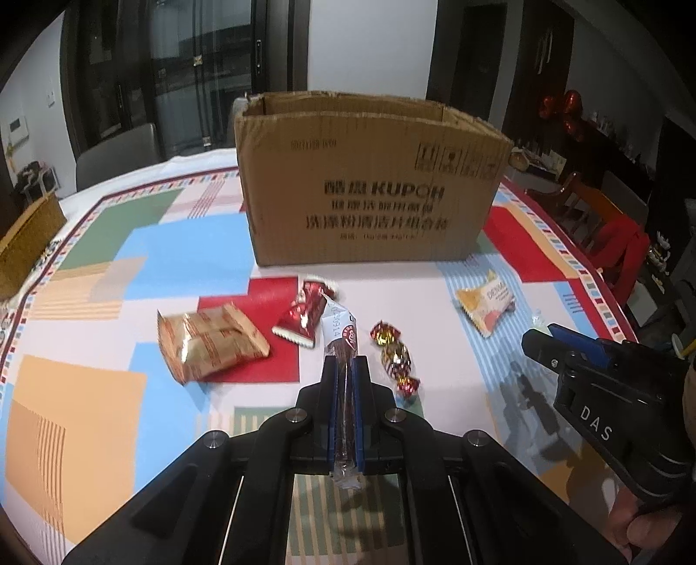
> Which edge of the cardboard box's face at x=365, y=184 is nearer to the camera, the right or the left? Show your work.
Normal (right, down, forward): [0.11, 0.75, -0.66]
Result: left
